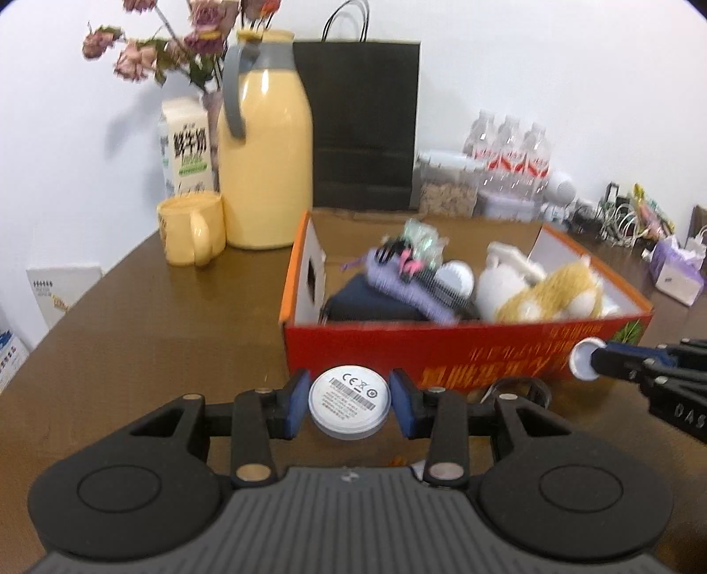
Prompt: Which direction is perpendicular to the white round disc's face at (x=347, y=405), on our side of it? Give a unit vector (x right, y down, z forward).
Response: x=-0.03, y=-0.76, z=-0.65

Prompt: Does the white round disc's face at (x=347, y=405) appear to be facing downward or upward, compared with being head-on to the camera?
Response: Upward

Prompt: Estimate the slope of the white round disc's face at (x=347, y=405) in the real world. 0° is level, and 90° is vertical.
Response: 12°

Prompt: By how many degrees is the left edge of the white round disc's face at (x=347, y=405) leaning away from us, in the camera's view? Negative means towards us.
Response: 3

